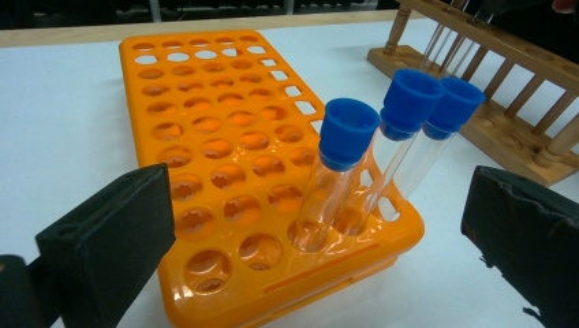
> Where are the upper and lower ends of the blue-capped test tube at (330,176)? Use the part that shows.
(358,101) and (302,250)
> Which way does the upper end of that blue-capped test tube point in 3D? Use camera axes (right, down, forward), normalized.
[0.13, -0.66, -0.74]
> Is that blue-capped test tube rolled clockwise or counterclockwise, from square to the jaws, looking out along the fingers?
CW
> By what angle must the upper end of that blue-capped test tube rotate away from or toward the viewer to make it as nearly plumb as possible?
turn it 3 degrees away from the viewer
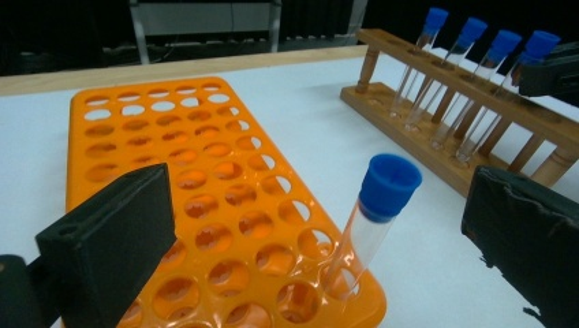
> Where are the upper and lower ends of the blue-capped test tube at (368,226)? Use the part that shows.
(402,158) and (333,297)
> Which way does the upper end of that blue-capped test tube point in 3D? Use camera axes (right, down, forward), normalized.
[0.15, -0.76, -0.63]
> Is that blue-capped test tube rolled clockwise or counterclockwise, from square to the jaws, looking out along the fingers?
CW
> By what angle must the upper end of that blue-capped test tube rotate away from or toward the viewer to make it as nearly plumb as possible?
turn it 2 degrees toward the viewer
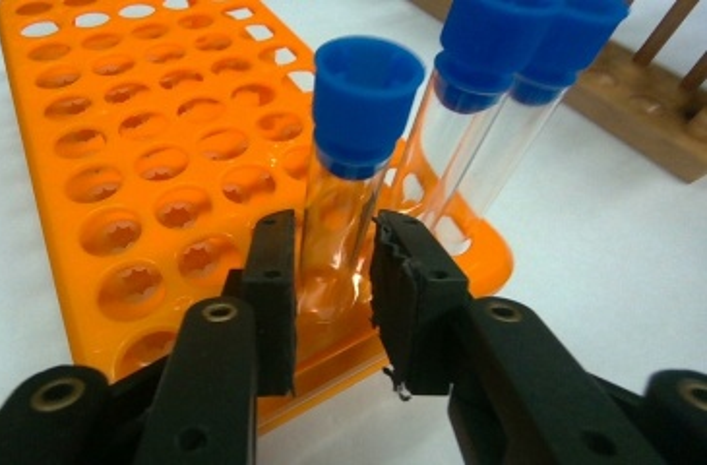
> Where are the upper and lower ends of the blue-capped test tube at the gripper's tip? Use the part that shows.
(378,38) and (316,320)
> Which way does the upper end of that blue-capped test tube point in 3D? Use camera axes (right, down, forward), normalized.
[0.16, -0.57, -0.81]
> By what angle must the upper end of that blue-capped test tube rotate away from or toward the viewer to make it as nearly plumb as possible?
turn it 2 degrees away from the viewer
